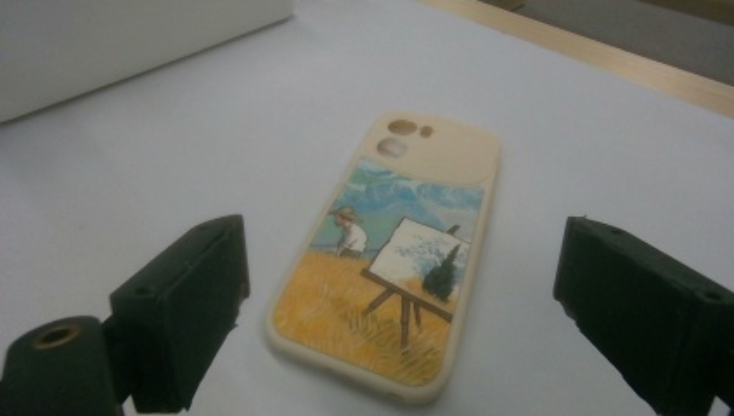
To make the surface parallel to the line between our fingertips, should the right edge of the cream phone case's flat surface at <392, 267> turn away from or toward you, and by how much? 0°.
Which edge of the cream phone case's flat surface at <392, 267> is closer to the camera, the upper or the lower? The lower edge.
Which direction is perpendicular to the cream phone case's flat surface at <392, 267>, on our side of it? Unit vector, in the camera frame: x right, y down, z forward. [0.01, -0.65, -0.76]
